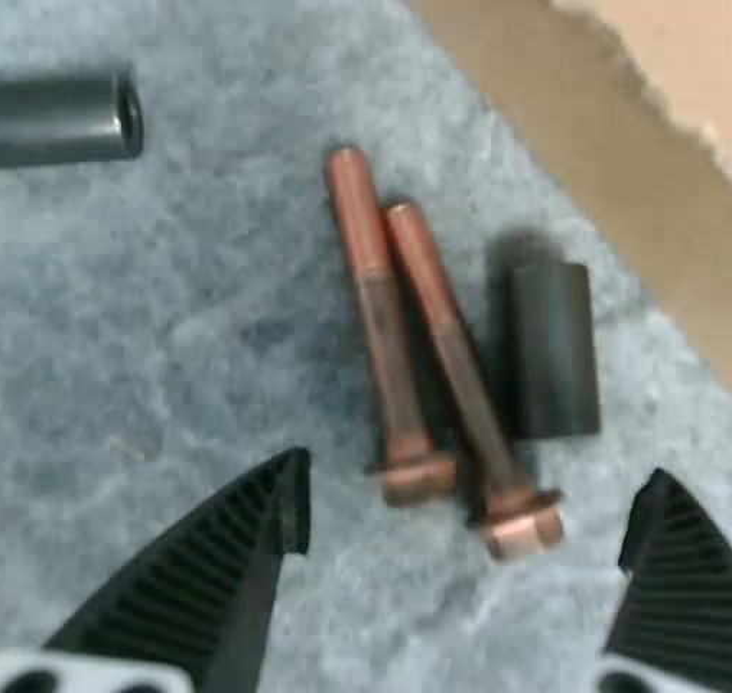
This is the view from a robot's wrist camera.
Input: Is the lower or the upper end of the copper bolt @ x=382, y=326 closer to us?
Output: lower
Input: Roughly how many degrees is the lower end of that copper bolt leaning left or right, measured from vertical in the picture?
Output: 12 degrees right
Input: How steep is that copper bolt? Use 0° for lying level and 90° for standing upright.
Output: 2 degrees
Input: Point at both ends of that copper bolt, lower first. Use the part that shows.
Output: x=421, y=501 and x=343, y=148
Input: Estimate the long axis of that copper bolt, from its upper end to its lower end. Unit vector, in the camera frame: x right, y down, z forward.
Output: [0.21, 0.97, -0.15]
